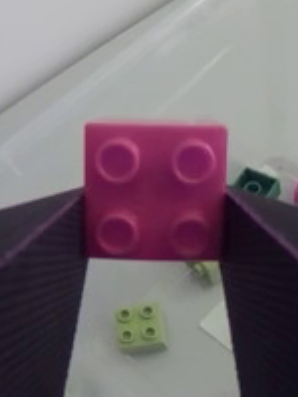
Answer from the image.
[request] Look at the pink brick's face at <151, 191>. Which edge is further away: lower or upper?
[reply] lower
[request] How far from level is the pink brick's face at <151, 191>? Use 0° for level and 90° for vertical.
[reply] 47°
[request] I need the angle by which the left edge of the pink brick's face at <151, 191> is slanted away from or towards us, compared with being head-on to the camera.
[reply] towards by 1°
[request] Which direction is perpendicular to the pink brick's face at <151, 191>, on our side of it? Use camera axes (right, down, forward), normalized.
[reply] [0.00, 0.25, -0.97]
